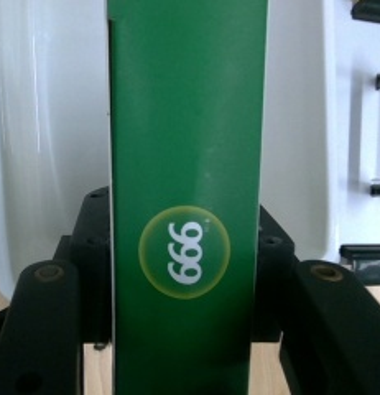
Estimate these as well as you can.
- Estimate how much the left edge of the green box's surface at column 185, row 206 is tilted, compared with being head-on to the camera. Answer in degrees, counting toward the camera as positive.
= 7
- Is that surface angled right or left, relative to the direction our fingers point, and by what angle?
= 1° left.
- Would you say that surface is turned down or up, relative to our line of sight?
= Down.
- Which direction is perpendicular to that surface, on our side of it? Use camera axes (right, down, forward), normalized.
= [0.13, 0.17, -0.98]
